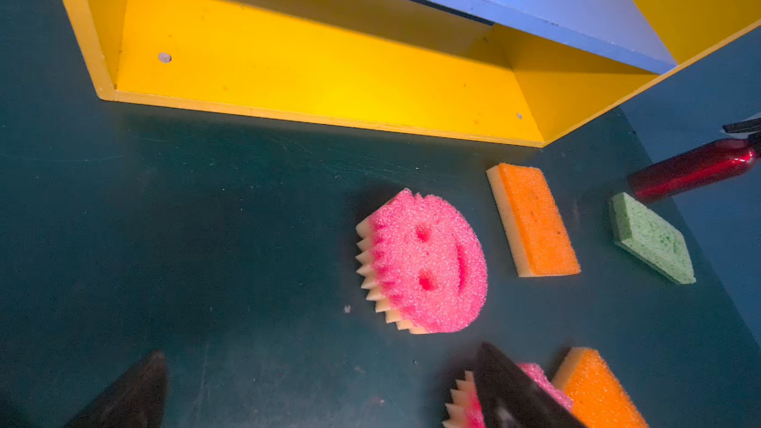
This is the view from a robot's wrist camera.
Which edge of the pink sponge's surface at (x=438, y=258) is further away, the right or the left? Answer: The right edge.
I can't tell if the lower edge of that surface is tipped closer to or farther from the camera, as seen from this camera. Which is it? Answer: Closer to the camera.
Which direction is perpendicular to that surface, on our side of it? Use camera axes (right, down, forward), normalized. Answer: x=0.51, y=-0.32, z=-0.80
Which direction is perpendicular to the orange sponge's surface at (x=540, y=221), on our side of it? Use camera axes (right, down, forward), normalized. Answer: x=0.52, y=-0.31, z=-0.80
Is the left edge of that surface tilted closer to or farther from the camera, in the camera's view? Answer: Closer to the camera.
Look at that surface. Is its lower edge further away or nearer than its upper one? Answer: Nearer.
